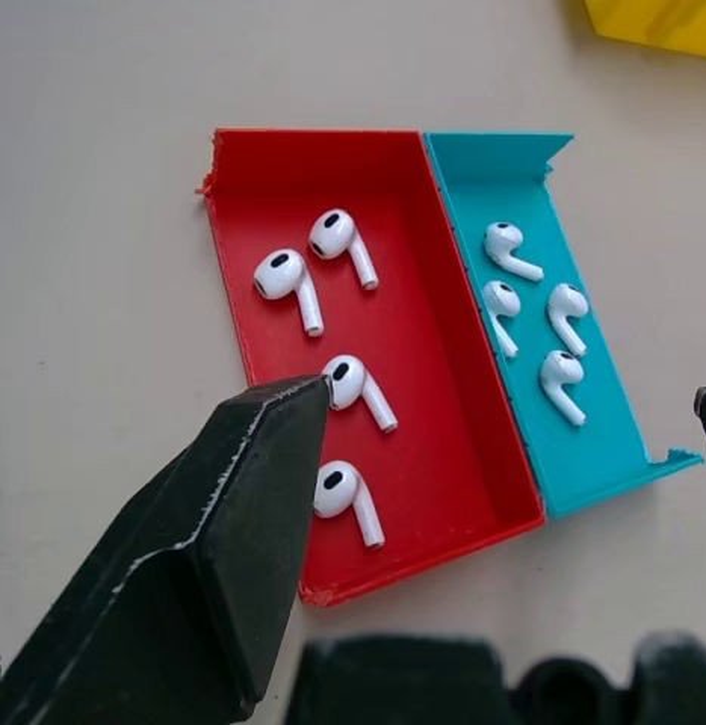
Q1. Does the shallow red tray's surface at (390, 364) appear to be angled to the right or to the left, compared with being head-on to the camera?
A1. To the right

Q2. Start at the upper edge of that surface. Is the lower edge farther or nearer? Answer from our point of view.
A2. Nearer

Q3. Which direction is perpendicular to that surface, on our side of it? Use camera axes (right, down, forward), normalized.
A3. (0.22, -0.33, -0.92)

